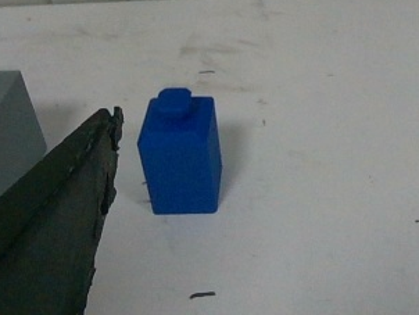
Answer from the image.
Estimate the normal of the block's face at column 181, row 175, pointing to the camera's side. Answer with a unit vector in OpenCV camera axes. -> x=-0.07, y=0.75, z=-0.66
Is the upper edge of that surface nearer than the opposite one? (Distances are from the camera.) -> Yes
